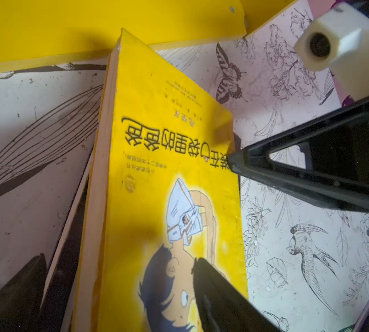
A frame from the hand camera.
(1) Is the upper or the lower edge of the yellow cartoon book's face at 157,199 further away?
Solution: the upper edge
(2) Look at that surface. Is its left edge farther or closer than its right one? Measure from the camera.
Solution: closer
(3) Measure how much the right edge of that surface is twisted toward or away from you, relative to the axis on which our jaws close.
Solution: 33° away from me
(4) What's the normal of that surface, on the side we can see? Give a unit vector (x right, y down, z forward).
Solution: (0.79, -0.23, -0.57)
